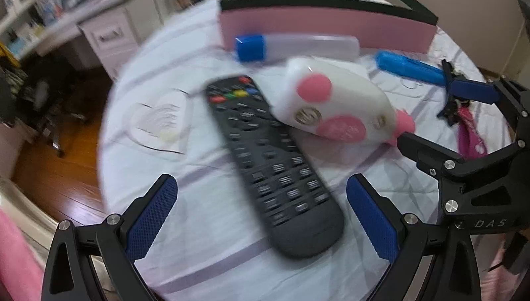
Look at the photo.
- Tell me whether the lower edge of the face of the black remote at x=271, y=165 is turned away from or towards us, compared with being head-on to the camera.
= towards
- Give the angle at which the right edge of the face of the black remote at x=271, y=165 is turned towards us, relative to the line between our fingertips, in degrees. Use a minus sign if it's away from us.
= 1
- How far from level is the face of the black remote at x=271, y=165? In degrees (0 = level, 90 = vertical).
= 4 degrees
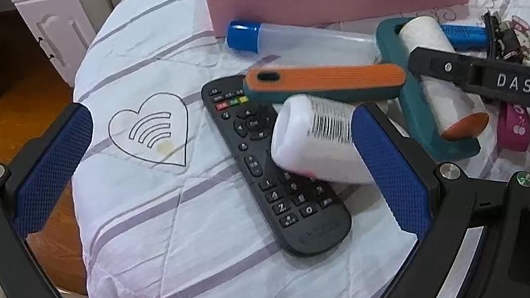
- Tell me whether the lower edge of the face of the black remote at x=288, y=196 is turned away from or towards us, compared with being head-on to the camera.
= towards
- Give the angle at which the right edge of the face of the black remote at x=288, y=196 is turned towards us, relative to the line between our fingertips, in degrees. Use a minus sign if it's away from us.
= 6
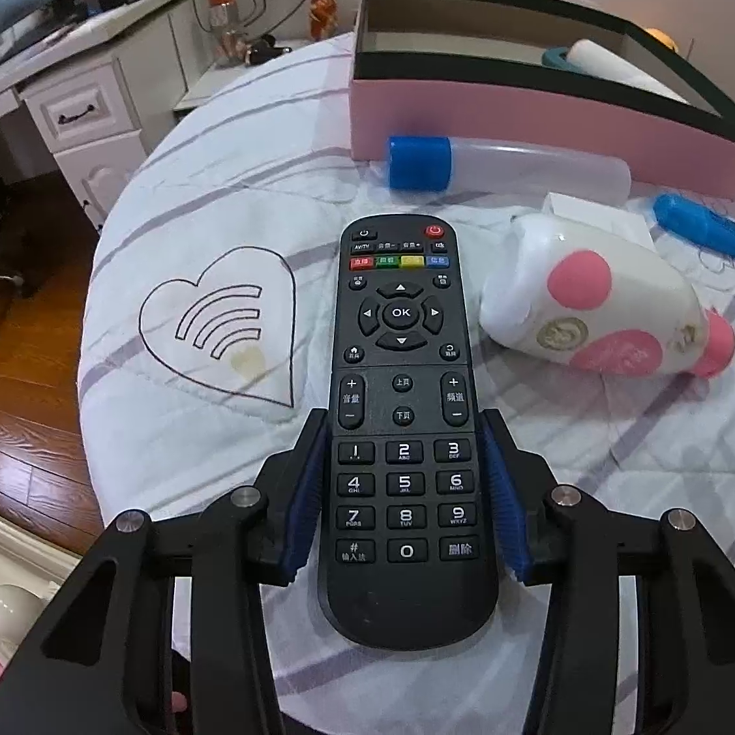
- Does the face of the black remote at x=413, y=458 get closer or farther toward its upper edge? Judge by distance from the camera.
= farther
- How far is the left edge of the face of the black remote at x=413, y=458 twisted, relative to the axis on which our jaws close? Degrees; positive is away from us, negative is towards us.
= 2
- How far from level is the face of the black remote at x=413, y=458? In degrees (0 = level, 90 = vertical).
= 4 degrees
